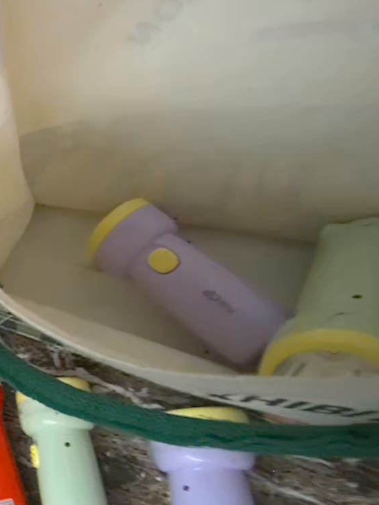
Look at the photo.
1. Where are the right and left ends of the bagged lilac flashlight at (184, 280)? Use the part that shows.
(277, 353) and (105, 217)
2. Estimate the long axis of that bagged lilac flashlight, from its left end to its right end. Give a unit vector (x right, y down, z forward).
(0.69, 0.67, -0.27)
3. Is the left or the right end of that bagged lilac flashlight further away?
The left end
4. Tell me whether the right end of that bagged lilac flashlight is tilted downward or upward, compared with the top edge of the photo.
Downward
